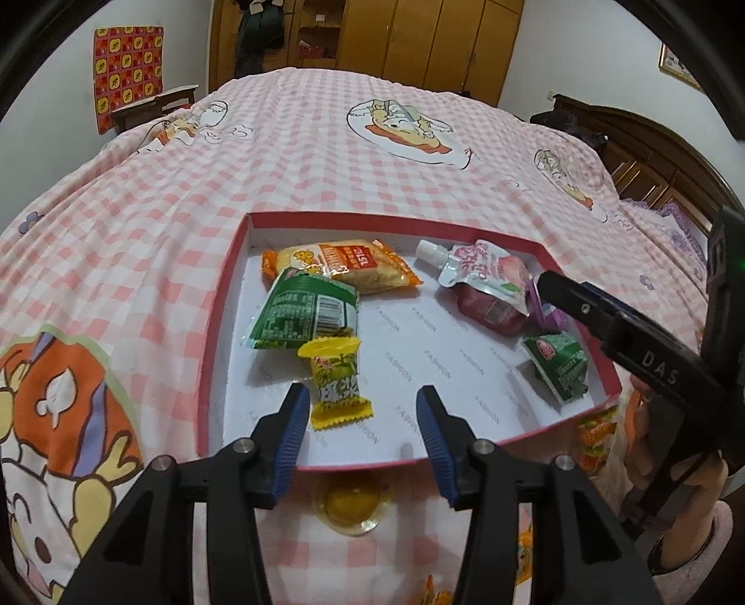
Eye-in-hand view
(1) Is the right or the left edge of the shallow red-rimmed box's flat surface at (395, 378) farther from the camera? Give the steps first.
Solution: Normal (right, down, forward): [0.20, -0.63, -0.75]
Result: Right
